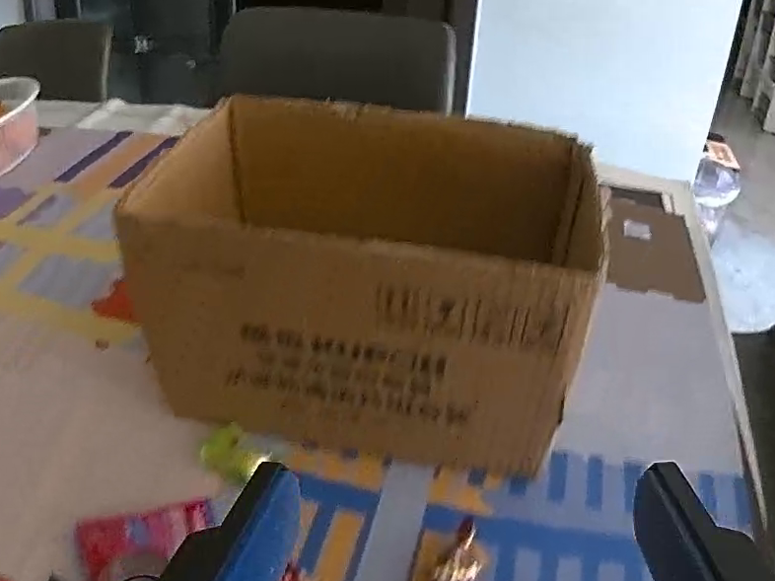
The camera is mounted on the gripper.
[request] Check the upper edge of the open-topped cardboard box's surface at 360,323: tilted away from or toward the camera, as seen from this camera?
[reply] Toward
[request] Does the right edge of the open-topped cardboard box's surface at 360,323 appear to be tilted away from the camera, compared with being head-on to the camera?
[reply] No
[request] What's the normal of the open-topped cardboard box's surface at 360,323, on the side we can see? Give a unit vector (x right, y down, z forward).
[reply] (-0.22, 0.62, -0.75)
